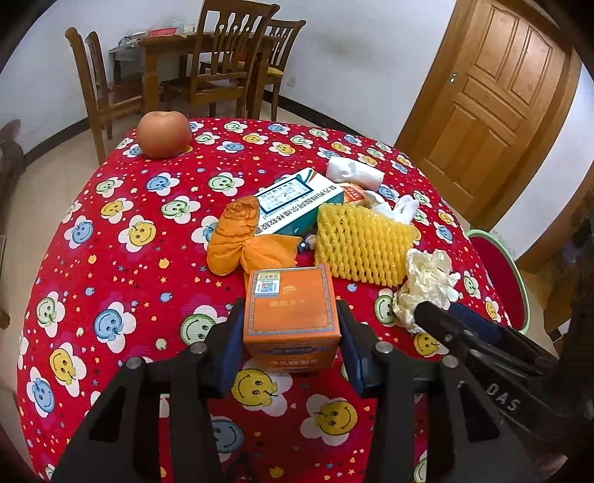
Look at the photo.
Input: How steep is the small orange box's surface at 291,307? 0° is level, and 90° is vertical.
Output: 16 degrees
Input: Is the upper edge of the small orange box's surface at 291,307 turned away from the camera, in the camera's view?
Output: Yes
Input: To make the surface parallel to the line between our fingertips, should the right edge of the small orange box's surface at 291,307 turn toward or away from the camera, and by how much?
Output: Turn it away from the camera by 4 degrees
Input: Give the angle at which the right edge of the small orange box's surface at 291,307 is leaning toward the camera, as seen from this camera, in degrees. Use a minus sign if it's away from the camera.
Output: 4
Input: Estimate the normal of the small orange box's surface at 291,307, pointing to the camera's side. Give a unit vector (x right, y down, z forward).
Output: (-0.05, -0.73, -0.68)
